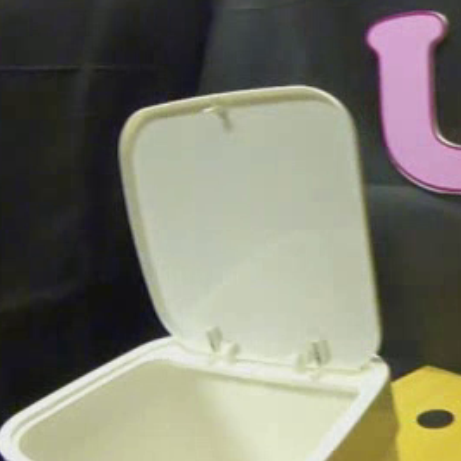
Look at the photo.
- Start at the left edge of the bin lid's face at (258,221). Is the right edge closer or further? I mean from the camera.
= Closer.
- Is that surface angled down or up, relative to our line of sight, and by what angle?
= Down by 21 deg.
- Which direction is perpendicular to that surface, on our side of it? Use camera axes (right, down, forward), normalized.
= x=-0.60, y=0.32, z=-0.73
